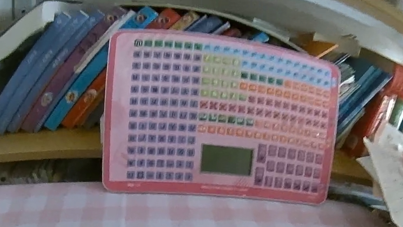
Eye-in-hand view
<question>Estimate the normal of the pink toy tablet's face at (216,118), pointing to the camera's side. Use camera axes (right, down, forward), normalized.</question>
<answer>x=0.17, y=-0.07, z=-0.98</answer>
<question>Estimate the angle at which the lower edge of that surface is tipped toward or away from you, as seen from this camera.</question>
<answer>3 deg toward</answer>
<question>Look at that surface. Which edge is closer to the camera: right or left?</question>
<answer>Left</answer>
